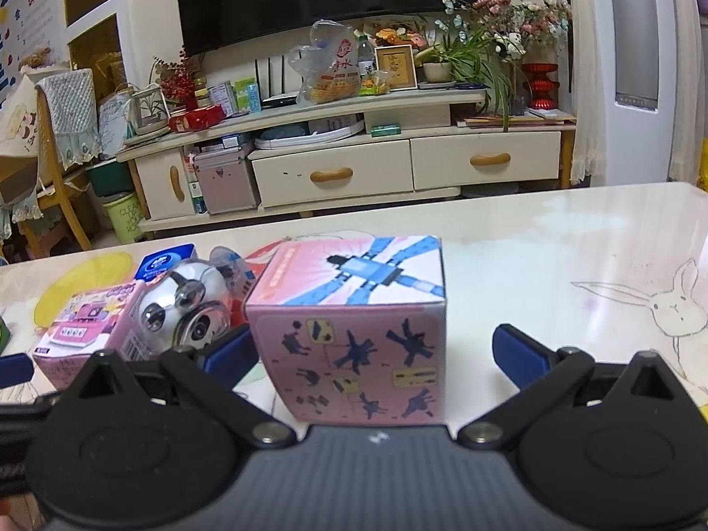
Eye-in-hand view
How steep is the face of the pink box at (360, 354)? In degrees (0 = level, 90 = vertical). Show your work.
Normal (right, down, forward): x=-0.11, y=0.52, z=-0.85
Up: x=-0.15, y=-0.82, z=-0.55
Result: 87 deg

